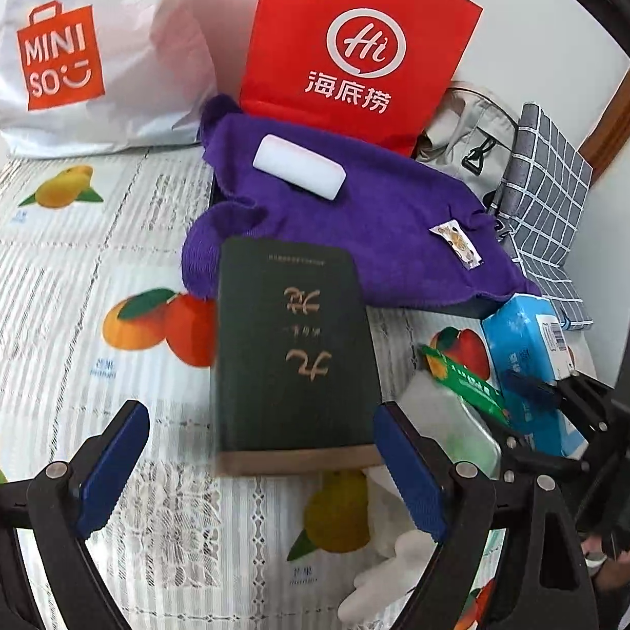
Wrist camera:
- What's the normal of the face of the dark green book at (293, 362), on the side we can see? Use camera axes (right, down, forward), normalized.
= (0.33, -0.48, -0.81)
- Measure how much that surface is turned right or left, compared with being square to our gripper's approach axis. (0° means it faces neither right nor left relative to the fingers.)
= 14° right.
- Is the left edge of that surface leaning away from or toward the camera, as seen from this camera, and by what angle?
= 17° toward.
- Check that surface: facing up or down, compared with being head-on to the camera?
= Up.
